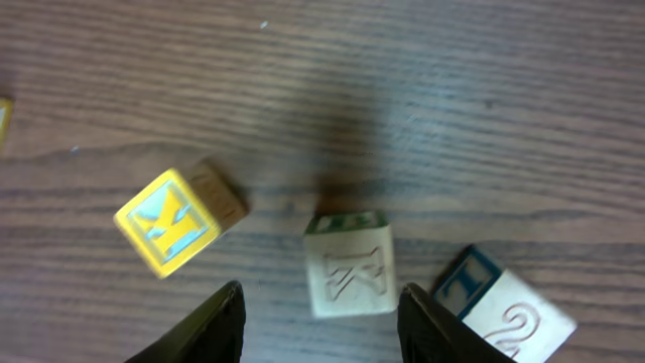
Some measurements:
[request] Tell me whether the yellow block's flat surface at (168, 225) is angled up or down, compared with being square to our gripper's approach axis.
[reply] up
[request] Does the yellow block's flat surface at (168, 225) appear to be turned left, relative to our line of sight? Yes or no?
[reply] yes
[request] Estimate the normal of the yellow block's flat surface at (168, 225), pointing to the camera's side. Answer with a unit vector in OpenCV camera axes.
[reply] [-0.07, 0.13, -0.99]
